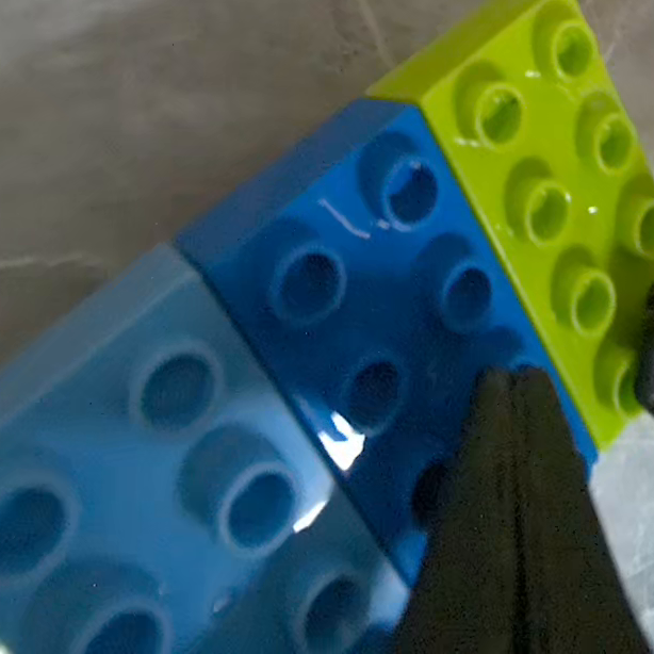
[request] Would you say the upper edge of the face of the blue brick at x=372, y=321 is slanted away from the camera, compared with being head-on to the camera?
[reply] no
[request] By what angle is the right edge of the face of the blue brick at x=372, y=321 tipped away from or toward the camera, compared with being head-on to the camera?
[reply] 23° away from the camera
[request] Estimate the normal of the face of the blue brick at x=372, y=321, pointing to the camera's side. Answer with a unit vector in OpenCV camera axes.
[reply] x=0.32, y=0.25, z=-0.91
